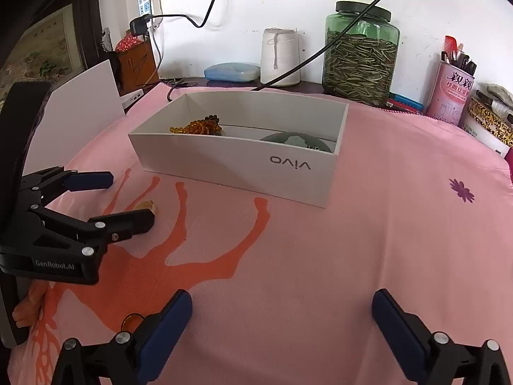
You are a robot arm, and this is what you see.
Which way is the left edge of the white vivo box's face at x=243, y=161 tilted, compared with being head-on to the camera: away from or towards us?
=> Away
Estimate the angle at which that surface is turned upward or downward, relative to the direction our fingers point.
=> Down by 39°
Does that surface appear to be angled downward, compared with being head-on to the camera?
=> Yes
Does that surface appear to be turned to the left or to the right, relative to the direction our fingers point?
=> Left
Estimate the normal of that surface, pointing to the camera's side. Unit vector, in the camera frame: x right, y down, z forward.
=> x=-0.38, y=0.66, z=-0.65
